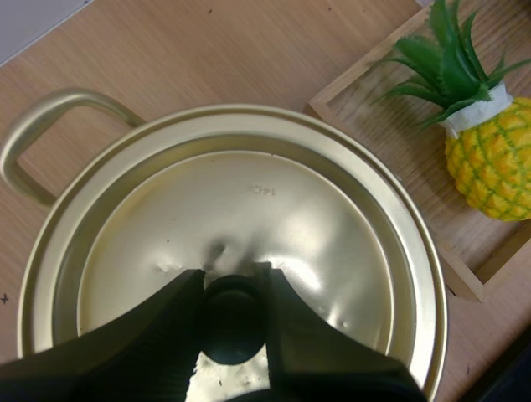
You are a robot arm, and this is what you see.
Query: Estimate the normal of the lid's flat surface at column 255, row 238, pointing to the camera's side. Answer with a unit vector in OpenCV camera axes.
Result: [0.02, -0.10, -0.99]
